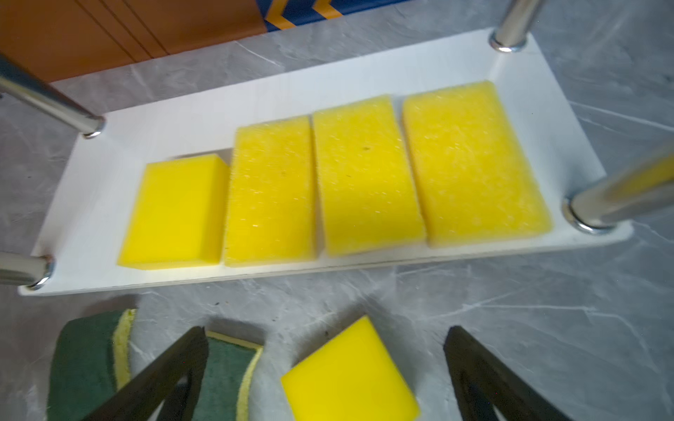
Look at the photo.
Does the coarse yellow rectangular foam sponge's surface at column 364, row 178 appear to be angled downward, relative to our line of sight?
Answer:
No
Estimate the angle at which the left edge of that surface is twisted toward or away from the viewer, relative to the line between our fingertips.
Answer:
Away by 11°
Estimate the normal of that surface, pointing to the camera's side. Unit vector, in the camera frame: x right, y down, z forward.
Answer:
x=-0.15, y=-0.32, z=-0.94
